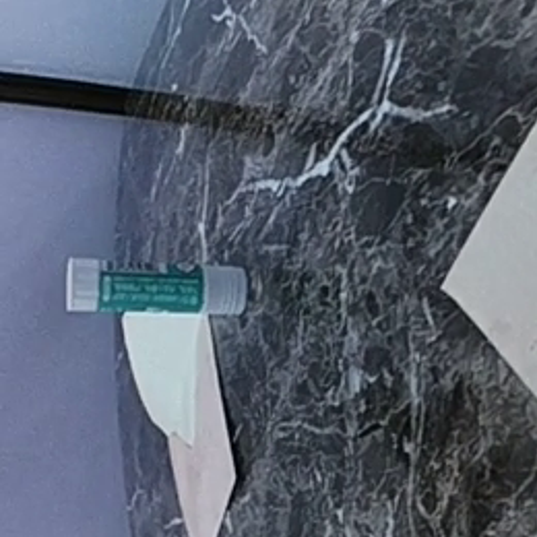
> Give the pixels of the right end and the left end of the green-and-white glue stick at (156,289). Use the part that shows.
(247,293) and (66,286)
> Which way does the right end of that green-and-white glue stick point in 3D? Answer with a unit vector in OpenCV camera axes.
x=0.94, y=0.06, z=0.33
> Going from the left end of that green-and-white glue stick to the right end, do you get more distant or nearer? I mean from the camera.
more distant
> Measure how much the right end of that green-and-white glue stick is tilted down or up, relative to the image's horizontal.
2 degrees down
